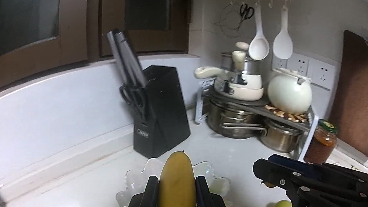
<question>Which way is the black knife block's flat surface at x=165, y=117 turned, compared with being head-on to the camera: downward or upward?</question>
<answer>down</answer>
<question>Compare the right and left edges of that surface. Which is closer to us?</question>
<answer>the left edge</answer>
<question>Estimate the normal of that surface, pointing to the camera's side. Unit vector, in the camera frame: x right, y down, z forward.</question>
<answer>x=0.78, y=0.25, z=-0.57</answer>
